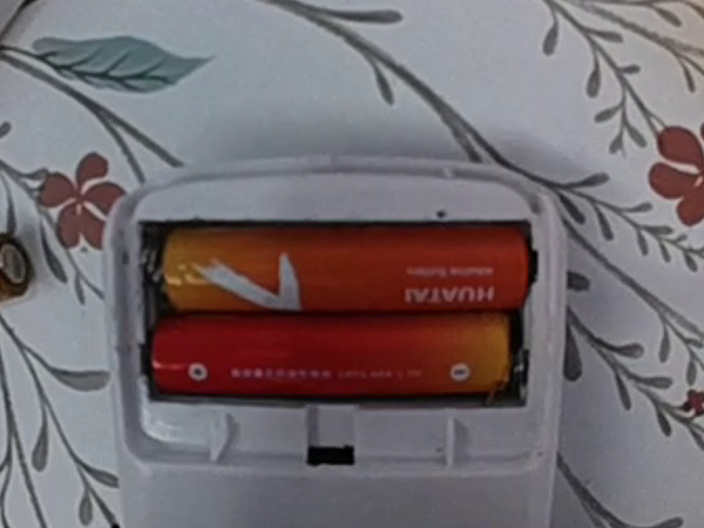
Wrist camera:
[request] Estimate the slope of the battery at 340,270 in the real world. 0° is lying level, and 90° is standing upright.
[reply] 6°
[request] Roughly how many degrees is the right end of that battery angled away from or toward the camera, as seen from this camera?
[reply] Toward the camera by 5°
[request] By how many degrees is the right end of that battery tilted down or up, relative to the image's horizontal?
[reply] 0°
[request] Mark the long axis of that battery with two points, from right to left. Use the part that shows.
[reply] 531,269 and 149,268
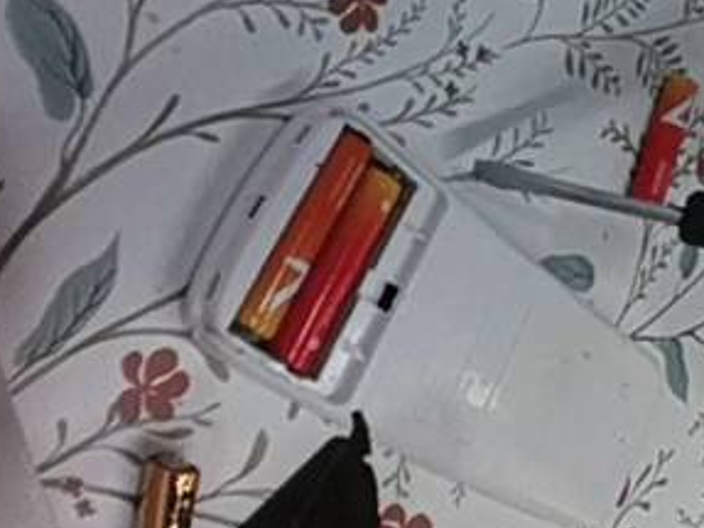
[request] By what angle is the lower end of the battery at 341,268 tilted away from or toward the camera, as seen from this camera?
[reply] Toward the camera by 9°
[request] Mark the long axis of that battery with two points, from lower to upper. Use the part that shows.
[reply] 288,369 and 396,169
